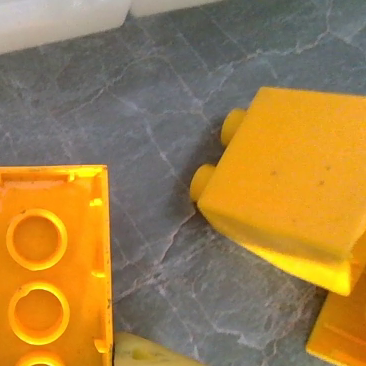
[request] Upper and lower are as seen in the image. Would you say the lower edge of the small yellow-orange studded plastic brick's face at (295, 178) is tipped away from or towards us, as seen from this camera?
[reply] towards
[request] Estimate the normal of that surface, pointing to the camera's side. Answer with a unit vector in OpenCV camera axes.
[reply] (-0.30, -0.45, -0.84)
